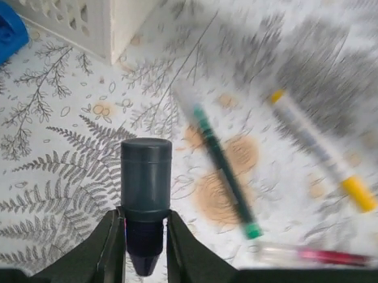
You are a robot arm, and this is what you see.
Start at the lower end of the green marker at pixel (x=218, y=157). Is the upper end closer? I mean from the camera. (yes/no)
No

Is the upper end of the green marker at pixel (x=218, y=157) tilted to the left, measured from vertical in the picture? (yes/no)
Yes

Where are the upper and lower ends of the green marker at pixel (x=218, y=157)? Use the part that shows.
(x=178, y=79) and (x=258, y=236)

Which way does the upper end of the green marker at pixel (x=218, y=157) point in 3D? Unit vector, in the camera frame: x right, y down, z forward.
[-0.41, -0.84, 0.35]

